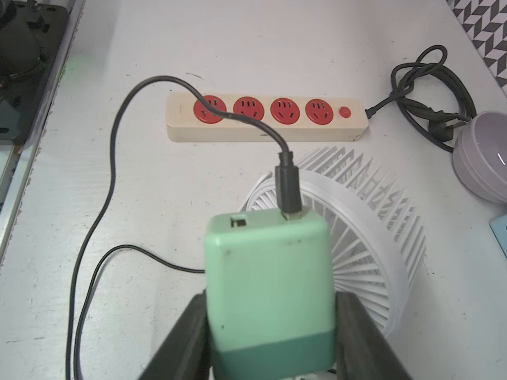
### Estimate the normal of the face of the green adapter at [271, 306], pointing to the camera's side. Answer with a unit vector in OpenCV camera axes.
[0.12, 0.06, -0.99]

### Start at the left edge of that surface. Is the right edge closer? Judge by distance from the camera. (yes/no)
No

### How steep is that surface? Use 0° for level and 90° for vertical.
26°

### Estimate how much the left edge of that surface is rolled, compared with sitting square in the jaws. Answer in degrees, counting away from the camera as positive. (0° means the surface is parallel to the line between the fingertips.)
-7

